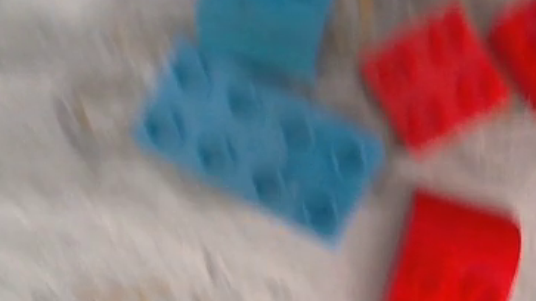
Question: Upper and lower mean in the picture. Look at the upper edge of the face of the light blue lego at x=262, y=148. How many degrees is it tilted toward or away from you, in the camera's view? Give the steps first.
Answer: Normal (right, down, forward): (-0.06, -0.02, -1.00)
Result: 2° away.

